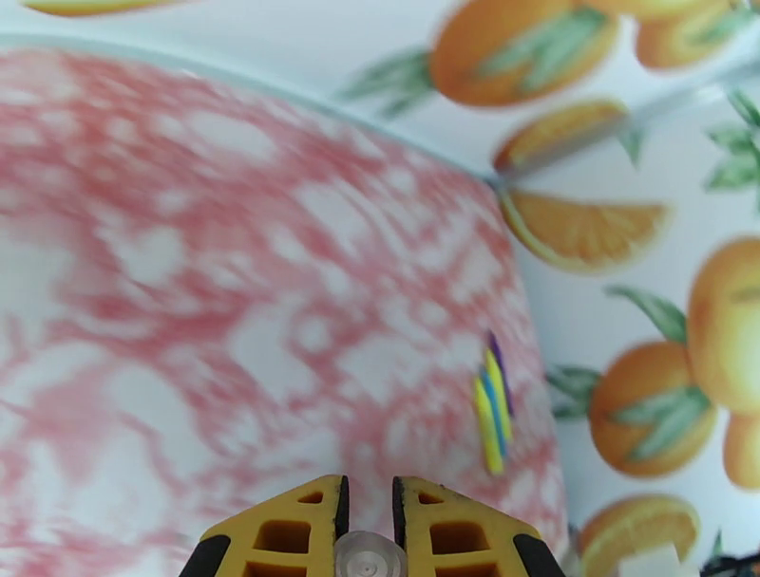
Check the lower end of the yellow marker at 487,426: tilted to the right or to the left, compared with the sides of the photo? Right.
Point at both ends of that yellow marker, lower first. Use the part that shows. 496,474 and 476,378
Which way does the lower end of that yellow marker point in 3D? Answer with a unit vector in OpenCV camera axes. [0.22, 0.94, -0.25]
